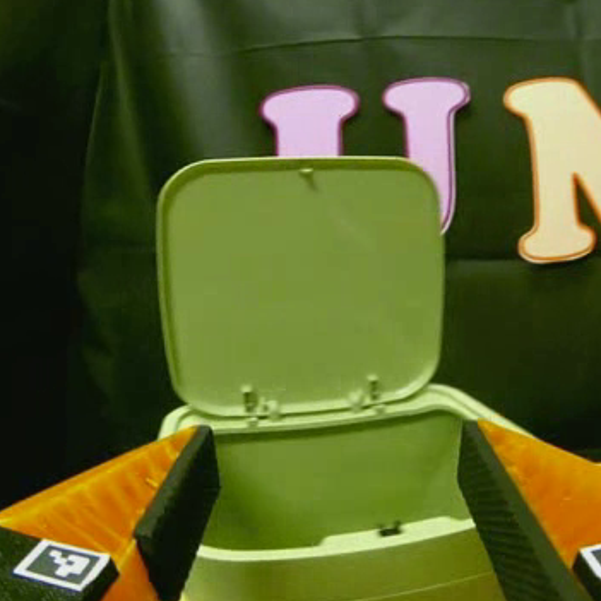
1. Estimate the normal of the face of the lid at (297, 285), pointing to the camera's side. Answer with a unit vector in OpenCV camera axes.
(0.12, 0.32, -0.94)
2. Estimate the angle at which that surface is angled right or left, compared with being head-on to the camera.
Right by 7 degrees
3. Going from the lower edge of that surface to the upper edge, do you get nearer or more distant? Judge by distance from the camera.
Nearer
